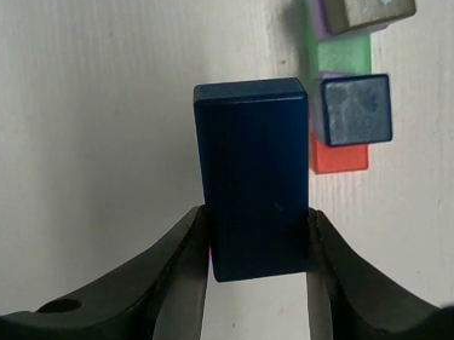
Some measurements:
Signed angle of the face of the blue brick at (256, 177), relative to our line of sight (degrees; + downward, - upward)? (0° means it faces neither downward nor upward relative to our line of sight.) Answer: 28
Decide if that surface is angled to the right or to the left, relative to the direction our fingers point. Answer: right
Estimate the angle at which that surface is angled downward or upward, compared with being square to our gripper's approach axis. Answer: 24° up
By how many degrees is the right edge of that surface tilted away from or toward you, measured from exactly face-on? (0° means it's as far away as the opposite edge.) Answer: 5° away
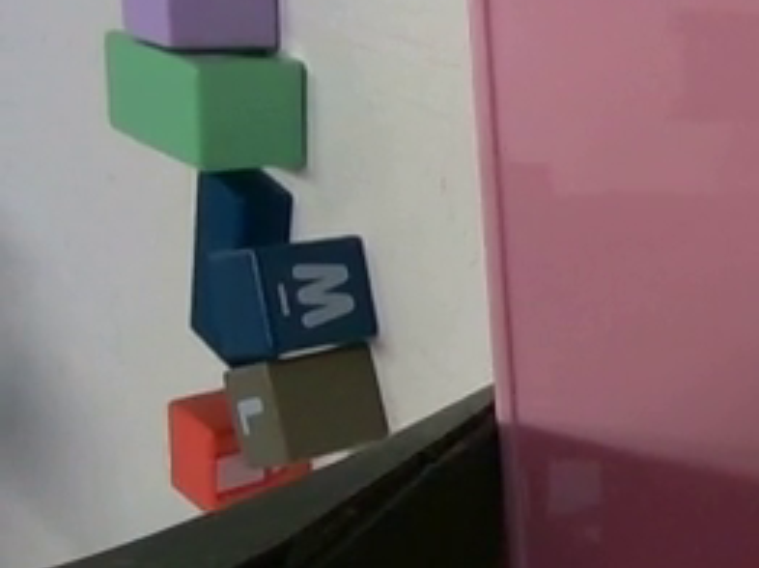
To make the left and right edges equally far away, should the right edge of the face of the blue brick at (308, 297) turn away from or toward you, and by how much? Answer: turn it 21° toward me
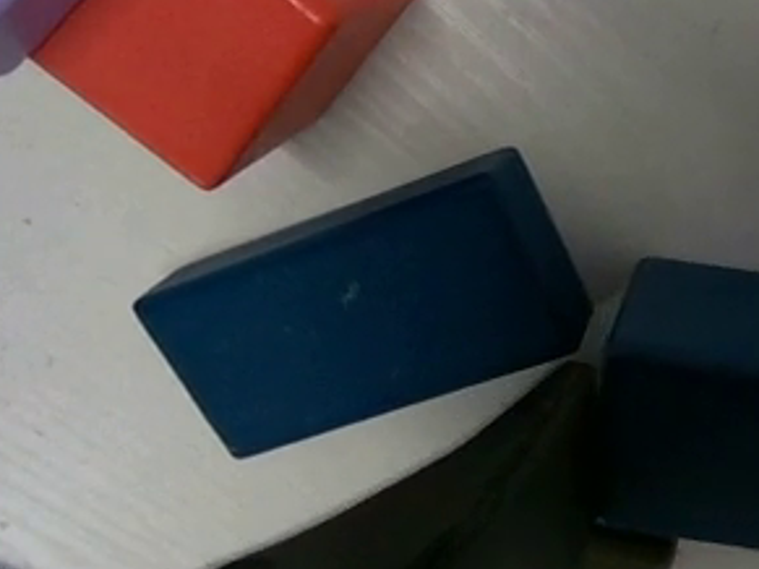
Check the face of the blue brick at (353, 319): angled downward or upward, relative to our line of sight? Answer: down
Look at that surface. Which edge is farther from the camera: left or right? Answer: left
